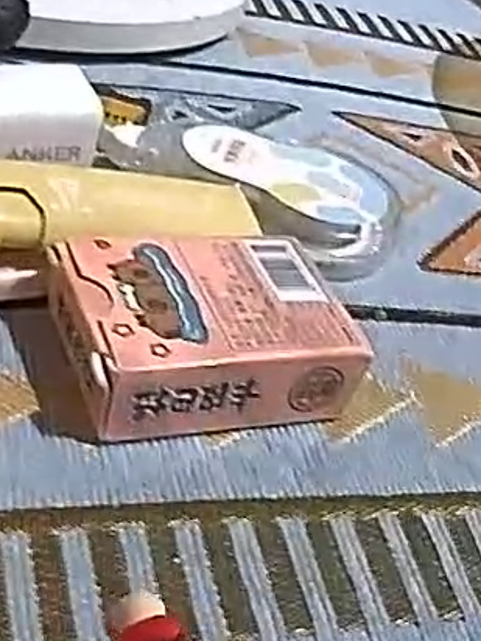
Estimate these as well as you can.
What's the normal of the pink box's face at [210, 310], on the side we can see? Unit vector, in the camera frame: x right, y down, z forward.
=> x=0.28, y=-0.74, z=-0.61
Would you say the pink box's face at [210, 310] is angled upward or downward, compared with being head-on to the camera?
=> up
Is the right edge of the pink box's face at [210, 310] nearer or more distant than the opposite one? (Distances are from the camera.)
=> more distant
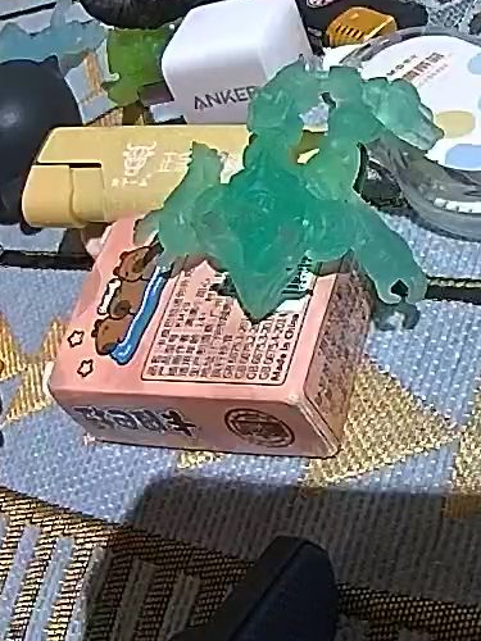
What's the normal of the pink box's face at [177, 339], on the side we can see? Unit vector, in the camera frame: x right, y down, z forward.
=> x=-0.43, y=-0.55, z=-0.72
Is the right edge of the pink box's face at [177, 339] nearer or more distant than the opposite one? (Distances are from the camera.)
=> nearer
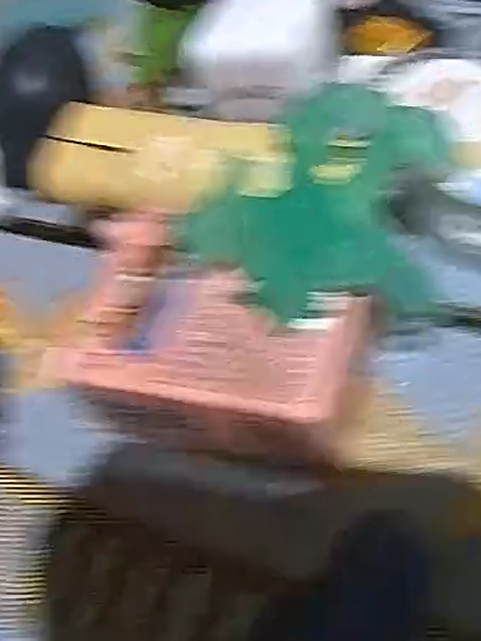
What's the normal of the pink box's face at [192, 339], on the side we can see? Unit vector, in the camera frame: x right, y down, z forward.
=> x=-0.34, y=-0.54, z=-0.77
